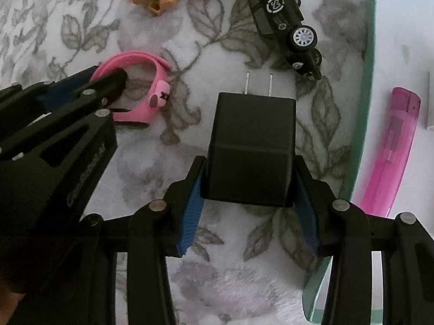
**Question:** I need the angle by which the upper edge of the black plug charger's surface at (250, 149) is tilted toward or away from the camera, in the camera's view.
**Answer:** 7 degrees away from the camera

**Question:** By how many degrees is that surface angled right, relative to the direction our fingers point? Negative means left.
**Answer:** -2

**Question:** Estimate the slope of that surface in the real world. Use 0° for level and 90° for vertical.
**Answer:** 8 degrees

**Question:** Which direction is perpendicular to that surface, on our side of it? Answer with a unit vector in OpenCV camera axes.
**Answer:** x=-0.15, y=-0.07, z=-0.99

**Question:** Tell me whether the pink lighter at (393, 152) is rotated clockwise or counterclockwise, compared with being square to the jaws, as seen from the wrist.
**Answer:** clockwise

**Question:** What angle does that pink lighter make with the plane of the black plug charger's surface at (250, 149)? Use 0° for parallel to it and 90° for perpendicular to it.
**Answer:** 10 degrees

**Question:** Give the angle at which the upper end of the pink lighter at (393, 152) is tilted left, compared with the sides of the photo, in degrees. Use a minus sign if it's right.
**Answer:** -17

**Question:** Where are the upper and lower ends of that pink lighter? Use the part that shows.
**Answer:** (408, 88) and (370, 214)

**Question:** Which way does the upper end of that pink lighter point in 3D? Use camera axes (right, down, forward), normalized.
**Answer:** x=0.36, y=-0.92, z=-0.17

